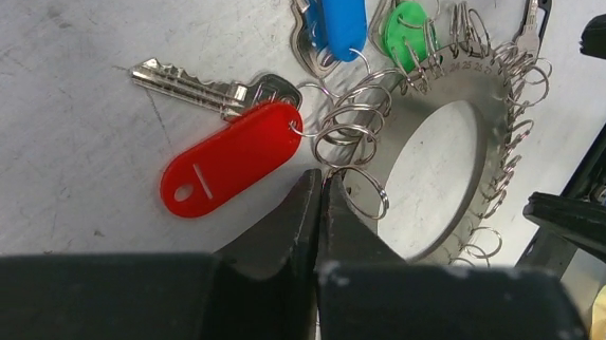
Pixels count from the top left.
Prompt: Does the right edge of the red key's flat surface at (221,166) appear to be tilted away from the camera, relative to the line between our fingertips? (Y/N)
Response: Y

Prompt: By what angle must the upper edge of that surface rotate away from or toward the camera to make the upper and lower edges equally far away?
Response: turn it away from the camera by 21°

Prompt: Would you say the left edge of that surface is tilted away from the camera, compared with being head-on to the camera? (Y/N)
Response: N

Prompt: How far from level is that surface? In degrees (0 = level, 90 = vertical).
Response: 3°

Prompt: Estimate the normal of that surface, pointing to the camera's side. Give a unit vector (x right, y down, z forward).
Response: (0.57, 0.34, -0.75)

